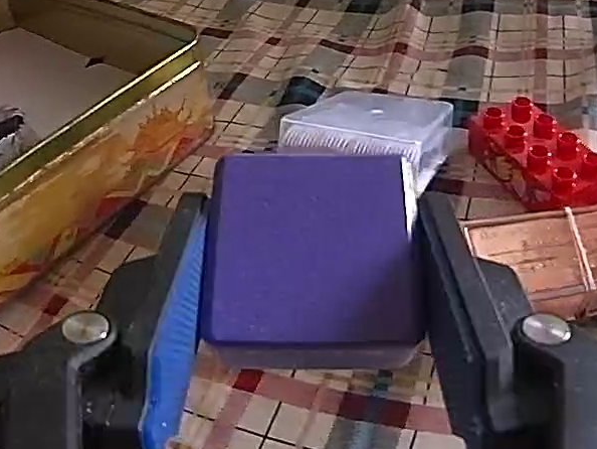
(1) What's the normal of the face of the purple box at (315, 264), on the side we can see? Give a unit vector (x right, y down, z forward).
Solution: (-0.03, -0.40, -0.91)
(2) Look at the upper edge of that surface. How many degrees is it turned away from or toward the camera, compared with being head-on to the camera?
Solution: 20 degrees away
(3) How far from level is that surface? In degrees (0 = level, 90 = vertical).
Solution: 23 degrees
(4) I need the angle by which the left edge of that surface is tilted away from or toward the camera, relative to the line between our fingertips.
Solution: 1 degree away
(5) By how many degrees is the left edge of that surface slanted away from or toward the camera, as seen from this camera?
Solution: 0 degrees
